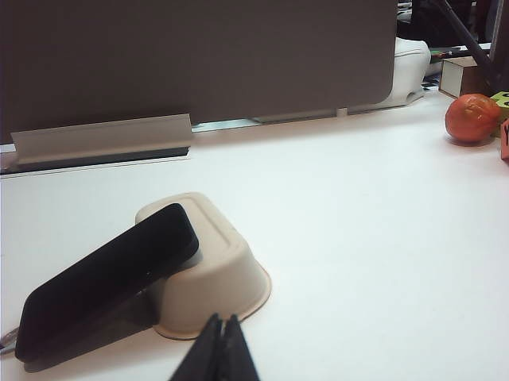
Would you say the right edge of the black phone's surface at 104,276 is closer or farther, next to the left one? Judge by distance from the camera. closer
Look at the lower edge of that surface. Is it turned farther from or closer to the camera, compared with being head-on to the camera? closer
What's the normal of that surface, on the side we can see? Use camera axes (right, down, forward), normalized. x=-0.40, y=-0.69, z=-0.60
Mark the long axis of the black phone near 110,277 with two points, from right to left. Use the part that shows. 192,220 and 9,348
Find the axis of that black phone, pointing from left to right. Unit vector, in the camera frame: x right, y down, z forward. x=0.81, y=-0.57, z=0.12
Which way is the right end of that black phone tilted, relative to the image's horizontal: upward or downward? up
